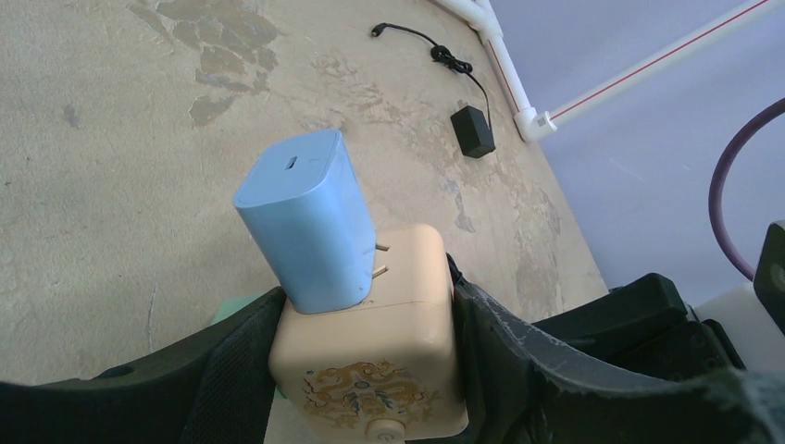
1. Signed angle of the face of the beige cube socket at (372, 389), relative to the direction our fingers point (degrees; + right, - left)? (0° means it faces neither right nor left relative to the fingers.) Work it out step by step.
Normal (right, down, forward): x=-0.03, y=0.53, z=-0.85
Fingers: x=0.01, y=-0.74, z=0.67
Result: -1
